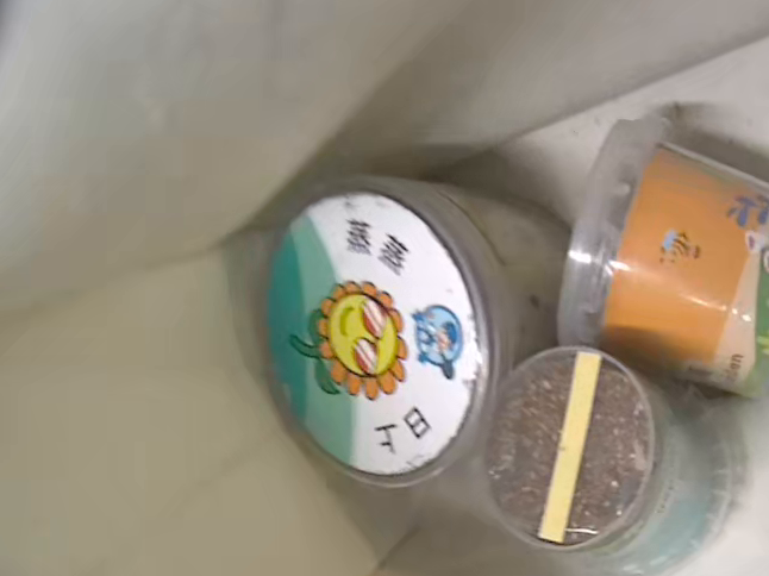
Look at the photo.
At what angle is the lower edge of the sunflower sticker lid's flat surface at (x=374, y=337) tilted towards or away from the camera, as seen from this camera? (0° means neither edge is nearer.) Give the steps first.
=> Normal (right, down, forward): x=-0.54, y=0.03, z=-0.84
Result: away from the camera by 5 deg
